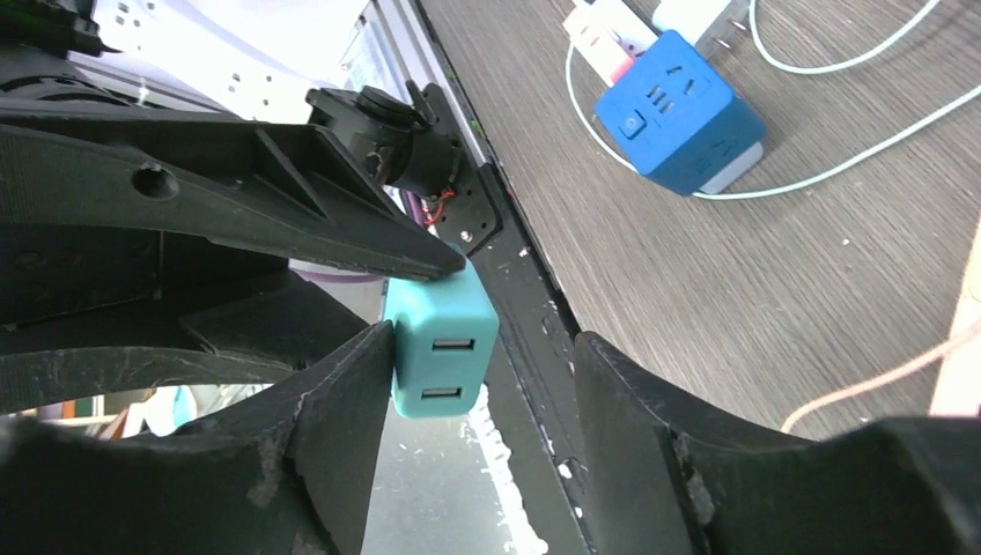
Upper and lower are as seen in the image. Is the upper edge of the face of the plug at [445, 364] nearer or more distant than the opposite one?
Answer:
Nearer.
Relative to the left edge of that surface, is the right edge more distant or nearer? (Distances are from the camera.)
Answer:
More distant.
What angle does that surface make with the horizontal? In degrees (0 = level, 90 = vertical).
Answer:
65°.
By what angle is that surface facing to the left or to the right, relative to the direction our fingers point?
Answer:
Right by 13°.
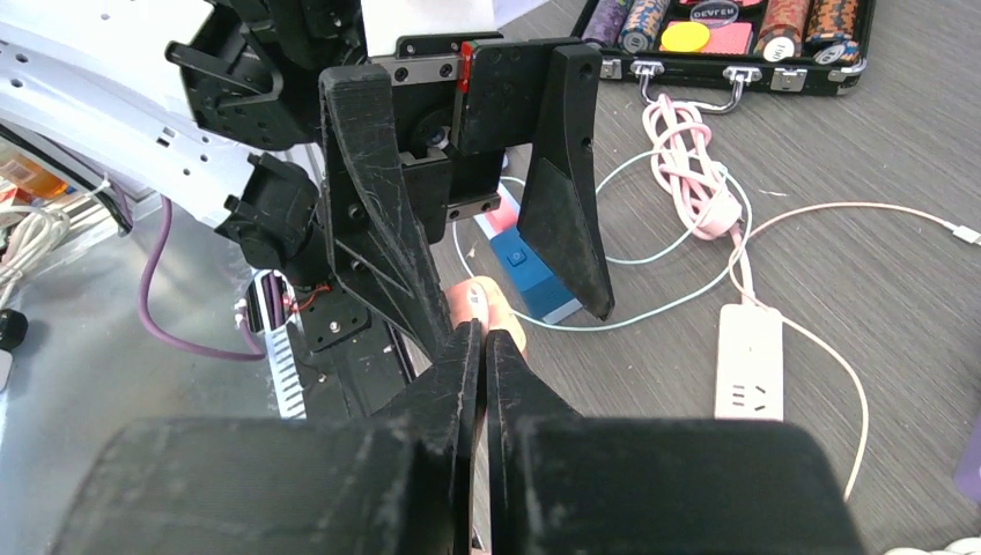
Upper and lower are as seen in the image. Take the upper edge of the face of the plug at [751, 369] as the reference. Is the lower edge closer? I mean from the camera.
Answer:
Yes.
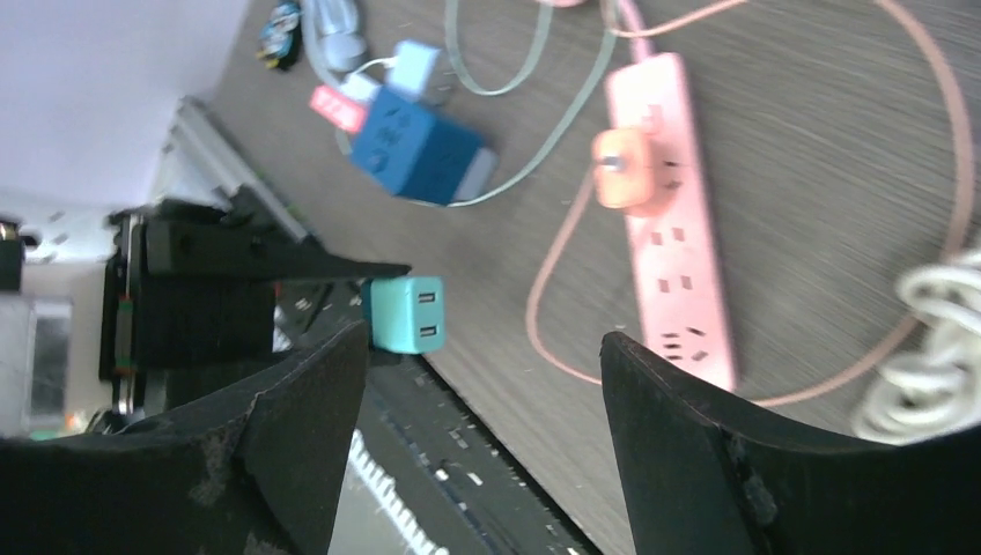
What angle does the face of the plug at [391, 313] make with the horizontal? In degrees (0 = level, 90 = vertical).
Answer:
3°.
